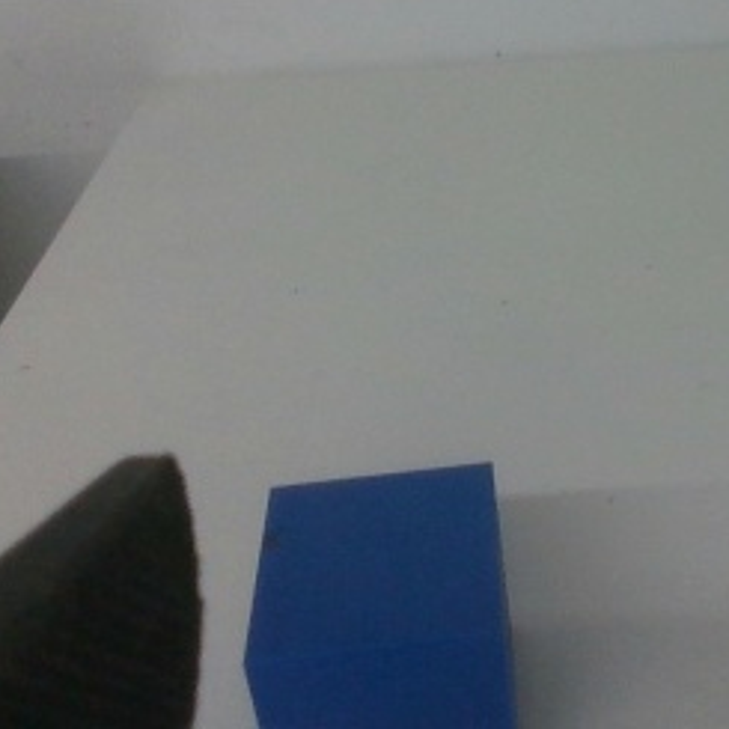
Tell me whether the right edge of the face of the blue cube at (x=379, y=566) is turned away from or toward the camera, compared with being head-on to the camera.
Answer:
toward the camera
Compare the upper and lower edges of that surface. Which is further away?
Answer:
the upper edge
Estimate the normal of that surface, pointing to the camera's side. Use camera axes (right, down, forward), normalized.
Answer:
[-0.13, -0.80, -0.58]
